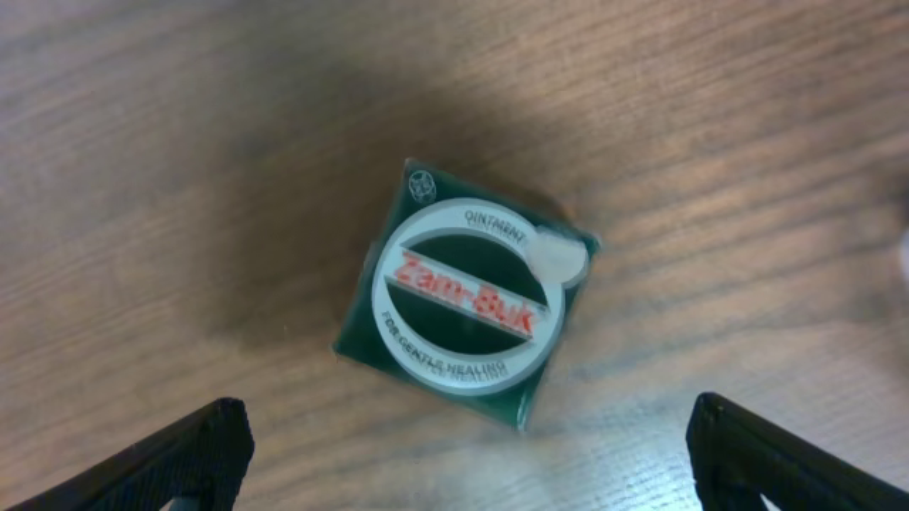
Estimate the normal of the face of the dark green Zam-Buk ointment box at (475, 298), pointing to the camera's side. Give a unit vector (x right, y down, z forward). x=-0.06, y=-0.07, z=-1.00
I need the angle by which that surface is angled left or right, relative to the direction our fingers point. 3° left
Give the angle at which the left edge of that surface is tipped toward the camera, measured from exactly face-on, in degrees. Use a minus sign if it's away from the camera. -1
